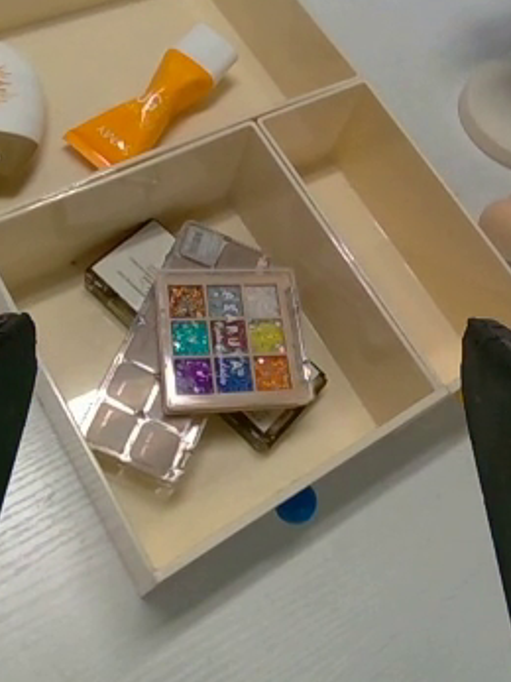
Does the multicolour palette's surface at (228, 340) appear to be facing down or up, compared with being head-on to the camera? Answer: up
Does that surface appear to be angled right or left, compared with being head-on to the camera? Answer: right
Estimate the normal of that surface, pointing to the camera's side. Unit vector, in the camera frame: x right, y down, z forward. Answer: [0.25, -0.39, -0.89]
